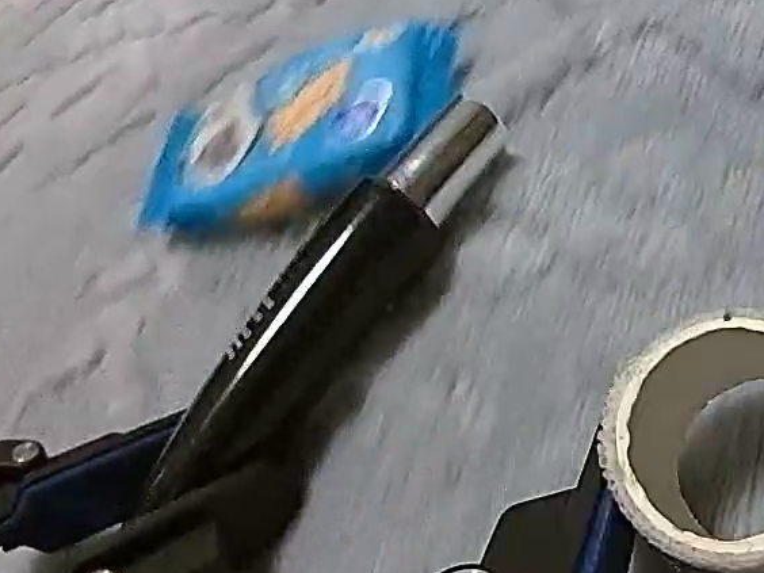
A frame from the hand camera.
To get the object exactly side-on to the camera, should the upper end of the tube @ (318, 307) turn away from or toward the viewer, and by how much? turn it toward the viewer by 6 degrees
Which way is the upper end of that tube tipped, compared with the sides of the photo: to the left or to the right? to the right
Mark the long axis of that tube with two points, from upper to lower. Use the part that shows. (492, 112) and (161, 512)
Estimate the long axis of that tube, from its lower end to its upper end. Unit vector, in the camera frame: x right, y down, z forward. (0.65, -0.74, 0.16)
